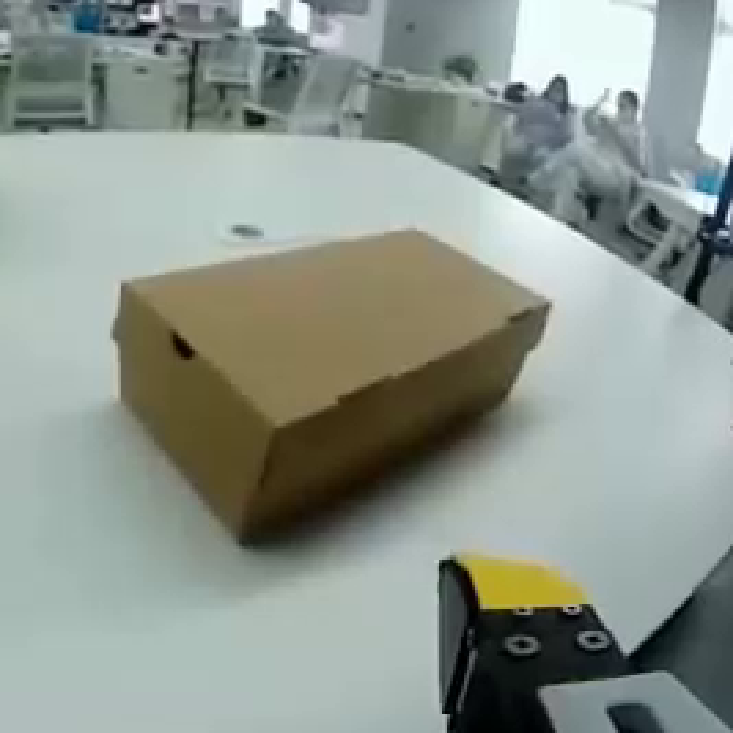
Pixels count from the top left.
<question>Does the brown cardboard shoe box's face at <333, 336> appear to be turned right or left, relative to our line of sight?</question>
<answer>right</answer>
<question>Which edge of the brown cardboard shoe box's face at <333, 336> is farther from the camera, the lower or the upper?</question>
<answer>upper</answer>
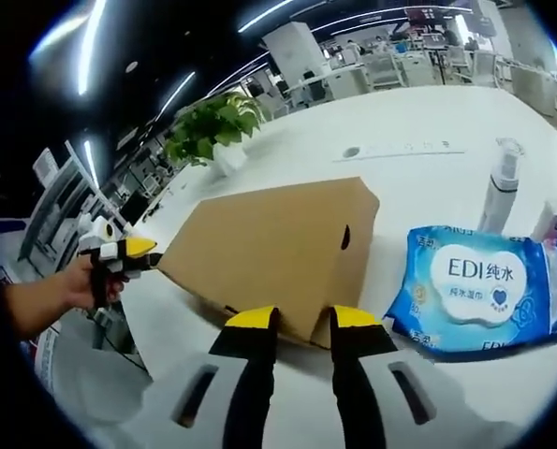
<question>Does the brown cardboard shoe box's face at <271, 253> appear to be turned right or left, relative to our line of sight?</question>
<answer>left</answer>
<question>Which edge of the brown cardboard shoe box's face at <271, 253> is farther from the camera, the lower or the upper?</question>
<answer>upper</answer>
